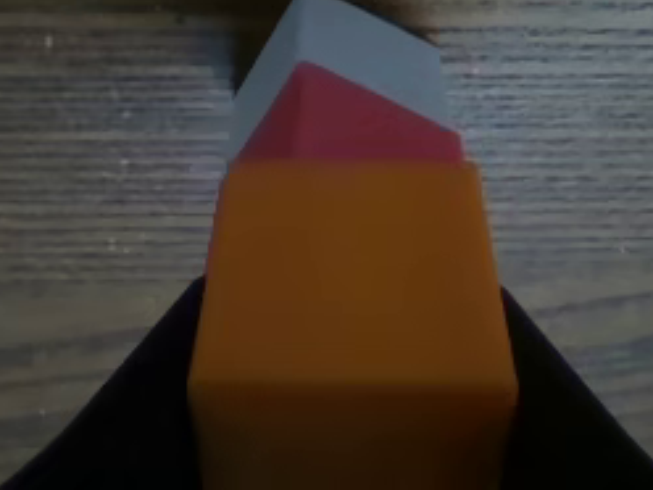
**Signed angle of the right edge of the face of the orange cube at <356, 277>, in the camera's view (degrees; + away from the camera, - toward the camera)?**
5

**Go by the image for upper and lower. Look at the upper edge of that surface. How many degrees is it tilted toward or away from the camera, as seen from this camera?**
away from the camera by 32°

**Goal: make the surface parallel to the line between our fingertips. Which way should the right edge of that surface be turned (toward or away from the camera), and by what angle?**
turn it toward the camera by 3°

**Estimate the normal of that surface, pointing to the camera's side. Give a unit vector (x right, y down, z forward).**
x=0.05, y=-0.56, z=-0.83

